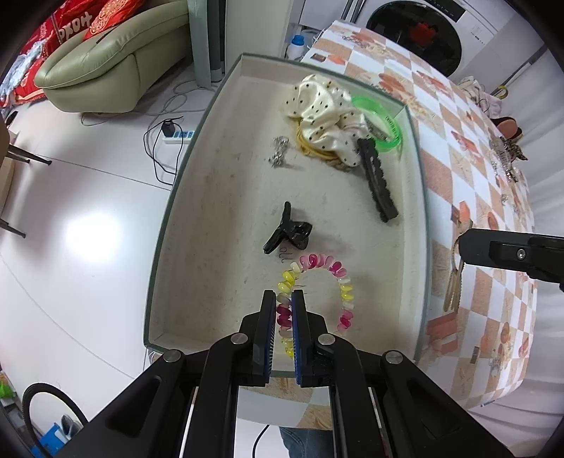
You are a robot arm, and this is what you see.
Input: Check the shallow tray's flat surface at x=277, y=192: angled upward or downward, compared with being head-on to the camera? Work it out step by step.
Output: Normal (right, down, forward): (0.17, -0.25, -0.95)
Result: Up.
